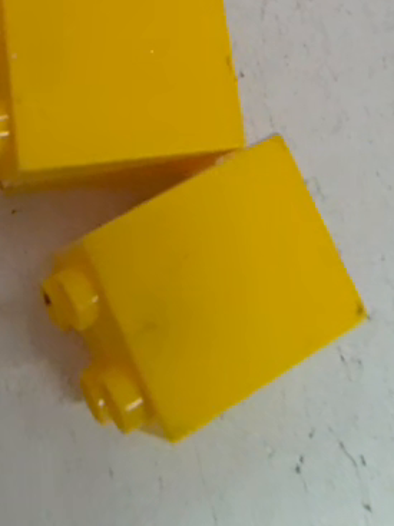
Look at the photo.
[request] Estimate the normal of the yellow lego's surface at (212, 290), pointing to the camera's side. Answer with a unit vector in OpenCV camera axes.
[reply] x=0.33, y=-0.07, z=-0.94
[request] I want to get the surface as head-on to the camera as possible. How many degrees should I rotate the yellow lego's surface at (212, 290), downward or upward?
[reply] turn it down by 3 degrees
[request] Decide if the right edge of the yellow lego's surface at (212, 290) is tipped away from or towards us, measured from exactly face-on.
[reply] away
